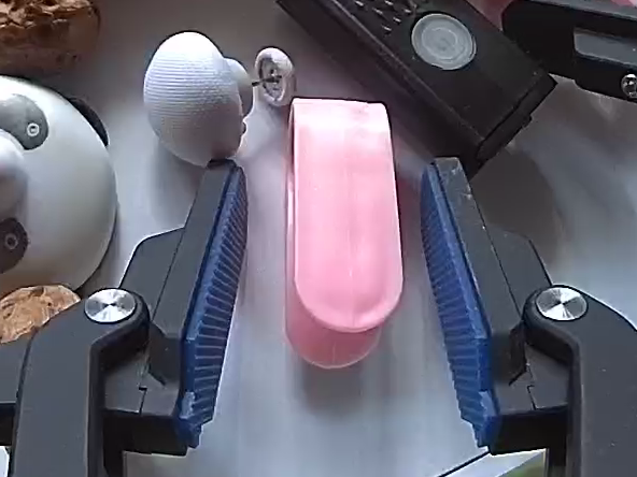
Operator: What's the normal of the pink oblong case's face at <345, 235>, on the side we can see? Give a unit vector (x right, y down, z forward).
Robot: (0.12, -0.35, -0.93)
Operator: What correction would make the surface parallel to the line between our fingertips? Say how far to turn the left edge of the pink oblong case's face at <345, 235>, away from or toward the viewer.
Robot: turn it 7 deg away from the viewer
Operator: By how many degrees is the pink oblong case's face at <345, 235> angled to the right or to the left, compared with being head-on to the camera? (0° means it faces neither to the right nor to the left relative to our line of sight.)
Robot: 9 deg right
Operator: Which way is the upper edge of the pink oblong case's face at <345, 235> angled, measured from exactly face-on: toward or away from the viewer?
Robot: away
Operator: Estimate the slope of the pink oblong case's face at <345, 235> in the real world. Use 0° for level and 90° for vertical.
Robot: 5 deg
